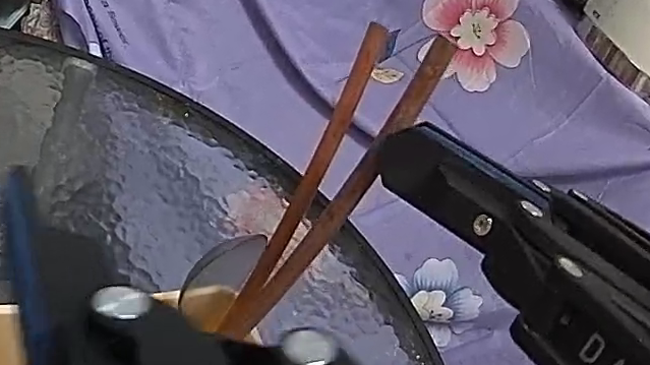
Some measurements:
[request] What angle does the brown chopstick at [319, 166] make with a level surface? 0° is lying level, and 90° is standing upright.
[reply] 59 degrees
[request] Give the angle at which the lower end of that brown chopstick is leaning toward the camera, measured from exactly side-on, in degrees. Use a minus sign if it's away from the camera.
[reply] 0
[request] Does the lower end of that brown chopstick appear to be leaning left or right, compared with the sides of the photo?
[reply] left
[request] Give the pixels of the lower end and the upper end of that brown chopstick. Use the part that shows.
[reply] [245, 302] and [379, 24]
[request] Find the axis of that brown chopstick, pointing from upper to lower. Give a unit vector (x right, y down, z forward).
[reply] (-0.45, 0.90, 0.02)
